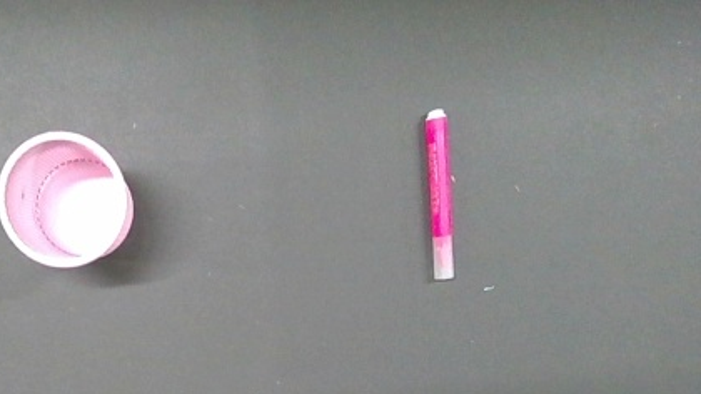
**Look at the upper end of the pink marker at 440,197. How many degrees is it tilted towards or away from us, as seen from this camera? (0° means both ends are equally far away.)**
0°

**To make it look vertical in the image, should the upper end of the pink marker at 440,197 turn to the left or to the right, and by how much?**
turn it 3° right

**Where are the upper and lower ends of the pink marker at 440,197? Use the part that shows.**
436,109 and 444,279

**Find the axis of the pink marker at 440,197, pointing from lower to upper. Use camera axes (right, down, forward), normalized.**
x=-0.12, y=-0.99, z=0.02

